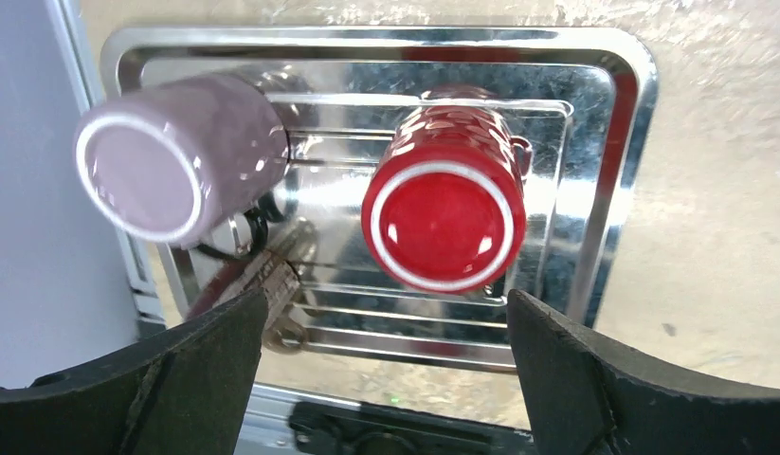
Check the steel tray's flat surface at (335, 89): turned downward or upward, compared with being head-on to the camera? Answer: Downward.
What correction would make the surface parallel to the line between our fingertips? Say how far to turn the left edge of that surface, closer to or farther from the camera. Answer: Turn it closer to the camera by 9°.
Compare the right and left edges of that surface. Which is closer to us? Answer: The right edge.
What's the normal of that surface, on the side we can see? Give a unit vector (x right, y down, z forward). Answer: [-0.19, 0.45, -0.87]
